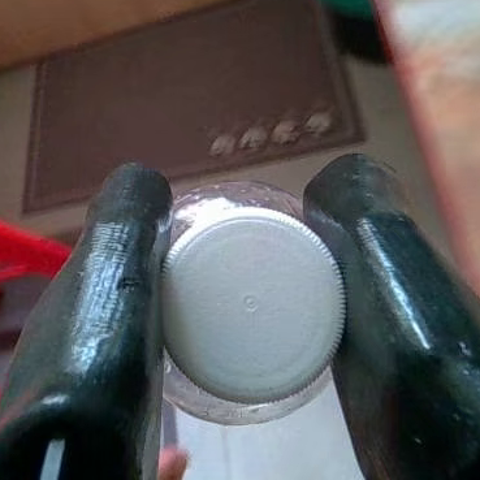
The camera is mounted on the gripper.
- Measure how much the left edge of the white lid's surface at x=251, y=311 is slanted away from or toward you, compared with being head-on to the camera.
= 0 degrees.
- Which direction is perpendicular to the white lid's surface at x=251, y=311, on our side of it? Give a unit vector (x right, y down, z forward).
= x=-0.03, y=-0.01, z=-1.00
